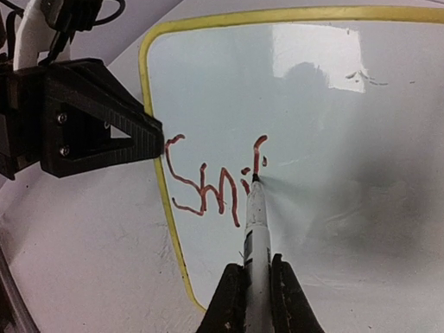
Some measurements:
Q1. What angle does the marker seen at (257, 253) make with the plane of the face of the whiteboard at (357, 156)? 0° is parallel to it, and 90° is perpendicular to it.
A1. 66°.

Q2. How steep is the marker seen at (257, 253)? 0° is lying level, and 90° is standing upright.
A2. 33°.

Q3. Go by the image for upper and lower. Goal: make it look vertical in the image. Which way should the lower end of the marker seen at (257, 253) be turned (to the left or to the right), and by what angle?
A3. Turn it 1° left.

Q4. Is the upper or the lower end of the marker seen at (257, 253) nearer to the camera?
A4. Lower.

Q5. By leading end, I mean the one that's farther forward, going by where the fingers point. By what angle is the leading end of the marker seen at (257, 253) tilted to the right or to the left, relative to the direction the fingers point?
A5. 1° left.

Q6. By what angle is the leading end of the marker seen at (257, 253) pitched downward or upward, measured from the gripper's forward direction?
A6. 10° down.

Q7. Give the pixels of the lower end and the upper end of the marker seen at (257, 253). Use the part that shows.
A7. (259, 332) and (255, 174)

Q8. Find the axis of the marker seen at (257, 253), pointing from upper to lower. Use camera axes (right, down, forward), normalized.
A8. x=-0.09, y=0.40, z=-0.91

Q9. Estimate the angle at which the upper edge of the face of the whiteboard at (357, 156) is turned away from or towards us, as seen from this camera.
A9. 24° towards.

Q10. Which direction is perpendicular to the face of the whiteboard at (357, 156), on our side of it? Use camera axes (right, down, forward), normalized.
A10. x=-0.49, y=0.42, z=-0.77

